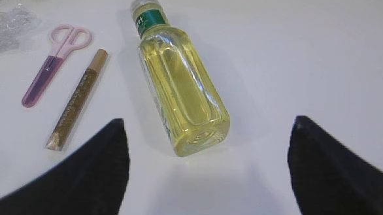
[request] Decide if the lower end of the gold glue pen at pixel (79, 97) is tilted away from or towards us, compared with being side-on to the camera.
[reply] Towards
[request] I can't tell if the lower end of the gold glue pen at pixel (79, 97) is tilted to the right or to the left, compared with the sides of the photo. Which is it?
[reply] Left
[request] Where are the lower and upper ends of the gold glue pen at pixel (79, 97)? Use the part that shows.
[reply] (52, 149) and (103, 50)
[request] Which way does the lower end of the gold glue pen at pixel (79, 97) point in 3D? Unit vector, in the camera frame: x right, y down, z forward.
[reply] [-0.22, 0.86, -0.47]
